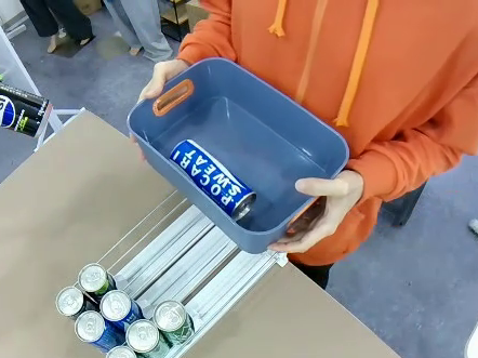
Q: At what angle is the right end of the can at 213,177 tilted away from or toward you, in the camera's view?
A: Toward me by 25 deg
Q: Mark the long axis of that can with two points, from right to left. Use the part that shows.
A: 249,211 and 177,144
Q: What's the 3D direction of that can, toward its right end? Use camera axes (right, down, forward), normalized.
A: x=0.69, y=0.63, z=-0.37
